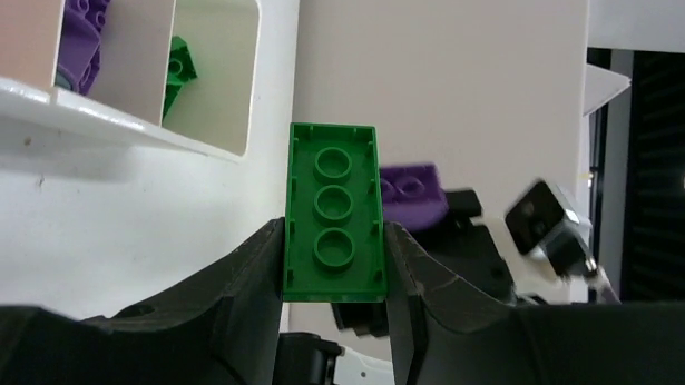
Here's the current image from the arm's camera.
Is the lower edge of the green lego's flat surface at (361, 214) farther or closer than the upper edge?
closer
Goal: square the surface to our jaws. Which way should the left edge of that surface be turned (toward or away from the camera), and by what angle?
turn it 9 degrees away from the camera
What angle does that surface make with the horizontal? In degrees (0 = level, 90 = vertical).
78 degrees
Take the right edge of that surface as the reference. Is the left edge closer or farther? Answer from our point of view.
closer
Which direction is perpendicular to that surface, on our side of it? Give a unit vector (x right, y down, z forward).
[0.11, -0.52, -0.84]
